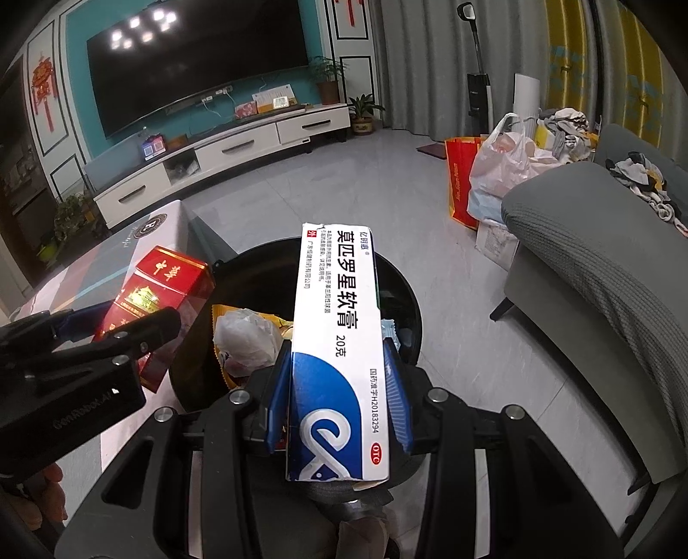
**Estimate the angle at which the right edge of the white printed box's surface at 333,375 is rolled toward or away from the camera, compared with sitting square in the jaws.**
away by 5°

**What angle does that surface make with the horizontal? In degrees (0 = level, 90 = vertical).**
16°

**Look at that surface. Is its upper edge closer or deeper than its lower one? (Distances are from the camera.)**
deeper

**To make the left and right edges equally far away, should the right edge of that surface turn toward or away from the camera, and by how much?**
turn it toward the camera by 4°

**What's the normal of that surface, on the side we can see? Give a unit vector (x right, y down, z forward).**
x=0.10, y=-0.57, z=-0.81

